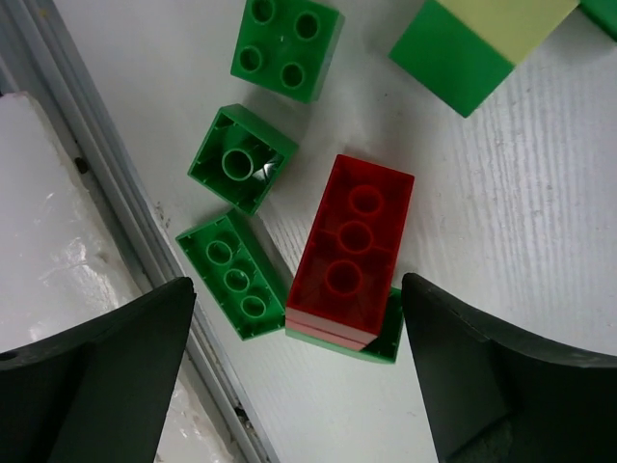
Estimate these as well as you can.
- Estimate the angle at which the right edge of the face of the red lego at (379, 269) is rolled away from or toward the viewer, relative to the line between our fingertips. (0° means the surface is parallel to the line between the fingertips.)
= Away by 3°.
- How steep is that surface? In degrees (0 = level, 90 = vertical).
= 52°.
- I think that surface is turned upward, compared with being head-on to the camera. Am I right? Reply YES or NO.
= YES
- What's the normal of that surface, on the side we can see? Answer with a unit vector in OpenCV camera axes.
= (0.03, -0.45, -0.89)
